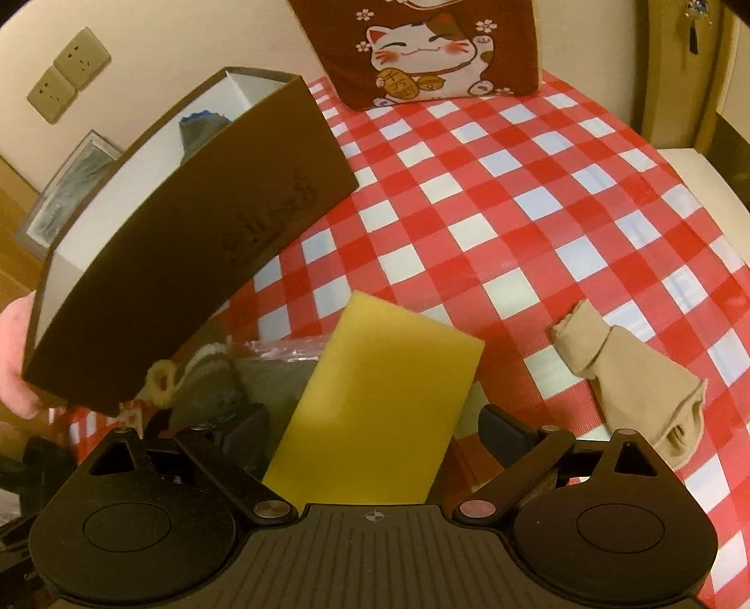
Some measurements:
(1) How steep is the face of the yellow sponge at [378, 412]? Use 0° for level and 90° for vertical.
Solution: 22°.
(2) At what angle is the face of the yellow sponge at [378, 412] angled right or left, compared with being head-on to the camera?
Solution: Right by 1°.
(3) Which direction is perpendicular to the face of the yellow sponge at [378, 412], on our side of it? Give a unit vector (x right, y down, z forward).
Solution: x=0.01, y=-0.38, z=-0.93
